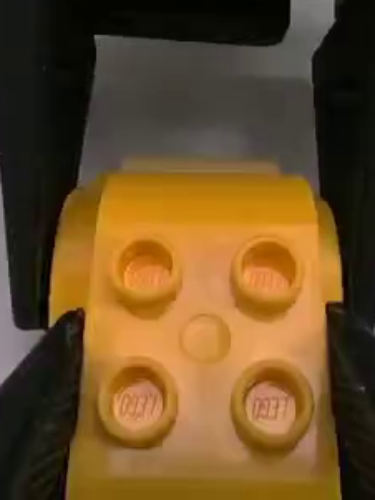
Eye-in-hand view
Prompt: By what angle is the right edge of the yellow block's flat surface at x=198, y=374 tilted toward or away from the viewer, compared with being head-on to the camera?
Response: Away from the viewer by 1°.

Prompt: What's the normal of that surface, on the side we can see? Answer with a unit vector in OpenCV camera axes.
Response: [0.01, -0.29, -0.96]

